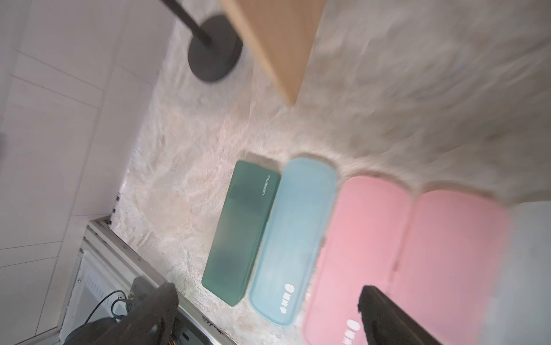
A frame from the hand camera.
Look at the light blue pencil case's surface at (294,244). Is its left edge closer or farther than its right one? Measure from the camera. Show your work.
Normal (right, down, forward): [-0.37, -0.10, -0.93]
Result: Farther.
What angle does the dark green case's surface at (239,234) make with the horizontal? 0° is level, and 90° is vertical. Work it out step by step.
Normal (right, down, forward): [-0.33, -0.14, -0.93]
Up: [-0.36, -0.10, -0.93]
Result: 3 degrees.
